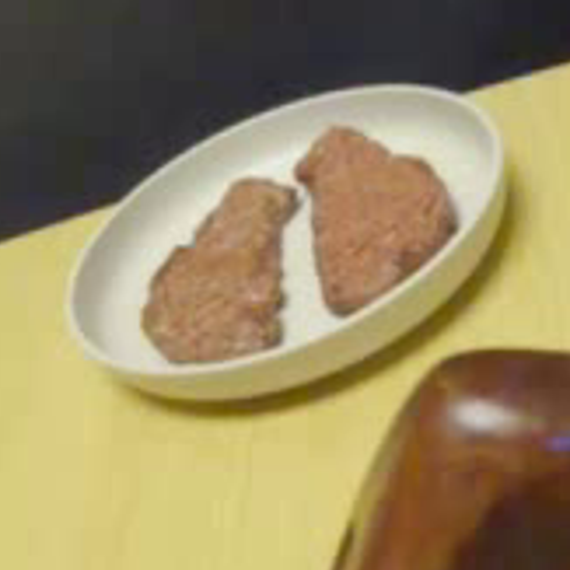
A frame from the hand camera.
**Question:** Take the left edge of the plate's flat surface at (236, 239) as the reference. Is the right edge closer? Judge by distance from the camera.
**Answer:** Yes.

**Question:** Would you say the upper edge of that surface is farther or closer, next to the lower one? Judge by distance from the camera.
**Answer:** Farther.

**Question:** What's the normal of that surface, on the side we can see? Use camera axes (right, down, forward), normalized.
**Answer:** [-0.44, -0.69, -0.57]

